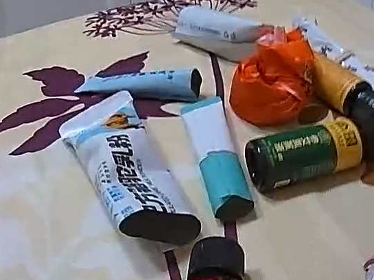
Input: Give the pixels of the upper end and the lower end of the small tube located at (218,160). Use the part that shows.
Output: (197,101) and (239,219)
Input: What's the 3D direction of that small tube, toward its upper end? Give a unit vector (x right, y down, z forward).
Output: (-0.15, -0.54, 0.83)
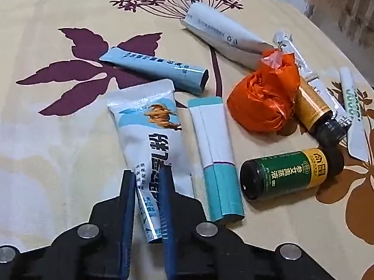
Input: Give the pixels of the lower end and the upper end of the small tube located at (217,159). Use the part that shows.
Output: (228,222) and (204,96)
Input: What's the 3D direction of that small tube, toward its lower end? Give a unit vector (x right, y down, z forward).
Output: (0.09, 0.76, -0.65)
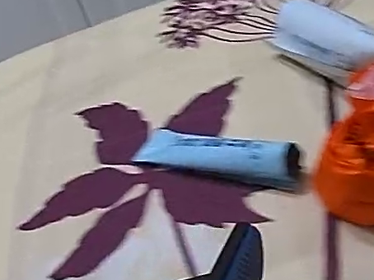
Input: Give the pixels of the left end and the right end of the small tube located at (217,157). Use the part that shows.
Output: (135,142) and (300,170)
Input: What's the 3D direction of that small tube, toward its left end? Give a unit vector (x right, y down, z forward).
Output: (-0.68, -0.10, 0.73)
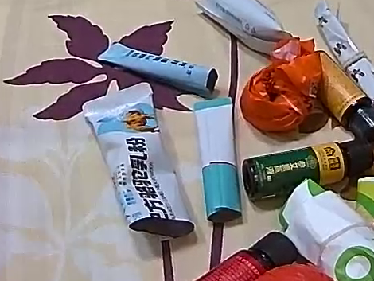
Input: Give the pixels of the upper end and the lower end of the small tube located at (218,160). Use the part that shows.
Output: (212,98) and (224,222)
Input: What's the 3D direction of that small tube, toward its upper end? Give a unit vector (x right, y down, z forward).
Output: (-0.02, -0.71, 0.70)
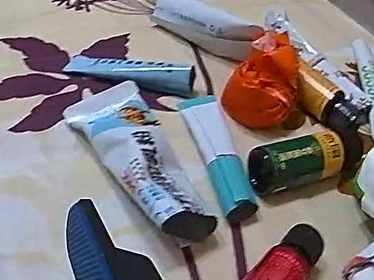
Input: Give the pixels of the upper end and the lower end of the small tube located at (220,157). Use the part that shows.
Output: (195,94) and (242,220)
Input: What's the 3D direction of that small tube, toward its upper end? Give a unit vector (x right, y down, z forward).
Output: (-0.21, -0.61, 0.77)
